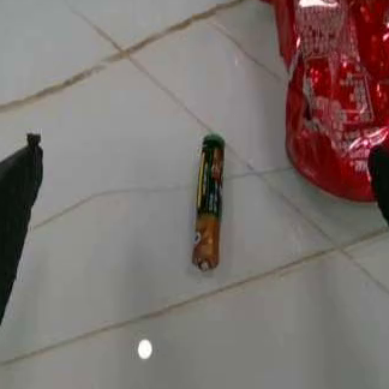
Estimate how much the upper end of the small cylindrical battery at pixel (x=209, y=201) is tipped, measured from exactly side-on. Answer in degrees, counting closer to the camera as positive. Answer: -33
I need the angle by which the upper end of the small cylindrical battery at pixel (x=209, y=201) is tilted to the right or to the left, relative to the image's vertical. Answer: 3 degrees right
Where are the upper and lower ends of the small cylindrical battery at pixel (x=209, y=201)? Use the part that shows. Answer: (x=213, y=133) and (x=205, y=270)
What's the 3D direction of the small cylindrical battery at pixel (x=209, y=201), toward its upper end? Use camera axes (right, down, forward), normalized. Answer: (0.09, -0.83, 0.55)
